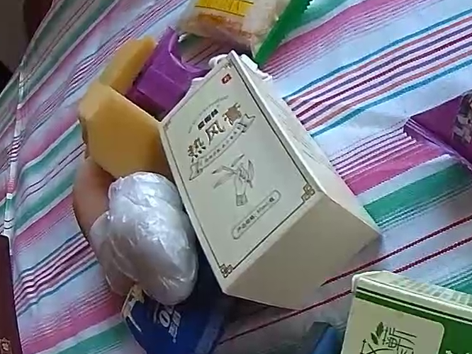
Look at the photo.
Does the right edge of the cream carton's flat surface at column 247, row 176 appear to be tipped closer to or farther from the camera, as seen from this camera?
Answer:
closer to the camera
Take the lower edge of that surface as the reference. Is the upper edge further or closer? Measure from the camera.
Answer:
further
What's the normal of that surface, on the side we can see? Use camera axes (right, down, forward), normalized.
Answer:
(-0.60, -0.37, -0.71)
